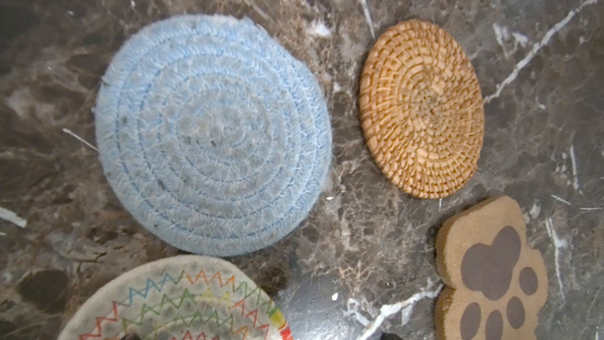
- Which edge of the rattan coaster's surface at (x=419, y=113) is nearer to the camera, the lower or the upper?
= Lower.
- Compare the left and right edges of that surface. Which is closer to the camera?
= Left.
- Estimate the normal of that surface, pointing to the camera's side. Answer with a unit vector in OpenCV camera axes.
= x=0.47, y=-0.17, z=-0.87
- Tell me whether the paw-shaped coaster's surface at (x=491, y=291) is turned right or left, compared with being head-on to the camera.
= Right.
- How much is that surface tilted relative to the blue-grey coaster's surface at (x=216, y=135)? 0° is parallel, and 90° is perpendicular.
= 1°.
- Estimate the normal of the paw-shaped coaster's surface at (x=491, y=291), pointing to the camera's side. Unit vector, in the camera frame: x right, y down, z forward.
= x=0.47, y=-0.16, z=-0.87
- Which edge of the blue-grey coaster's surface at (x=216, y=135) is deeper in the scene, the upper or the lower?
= Upper.
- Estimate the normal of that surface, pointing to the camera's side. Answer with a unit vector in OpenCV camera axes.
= x=0.45, y=-0.18, z=-0.87
